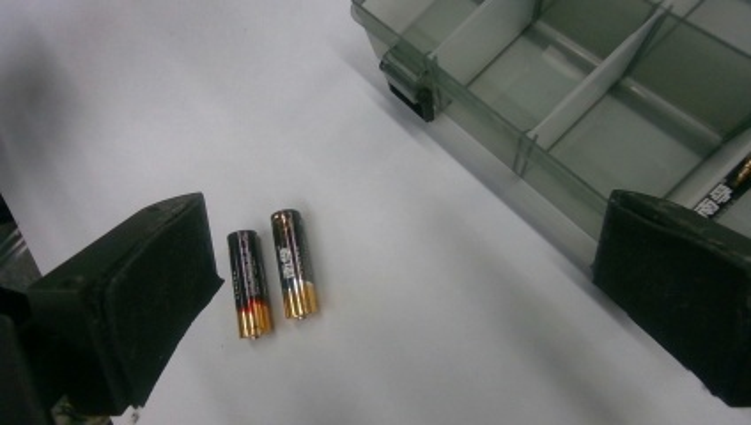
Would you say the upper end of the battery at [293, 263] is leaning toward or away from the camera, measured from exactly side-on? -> away
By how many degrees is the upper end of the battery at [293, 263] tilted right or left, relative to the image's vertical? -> 10° left
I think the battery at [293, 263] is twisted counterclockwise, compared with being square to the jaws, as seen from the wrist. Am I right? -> yep
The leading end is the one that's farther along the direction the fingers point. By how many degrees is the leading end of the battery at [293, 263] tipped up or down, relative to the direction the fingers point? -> 58° up
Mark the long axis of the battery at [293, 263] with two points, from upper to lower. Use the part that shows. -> [284, 210] and [303, 317]
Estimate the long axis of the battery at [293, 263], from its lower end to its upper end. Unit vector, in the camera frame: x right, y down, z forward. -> (-0.23, -0.94, 0.24)
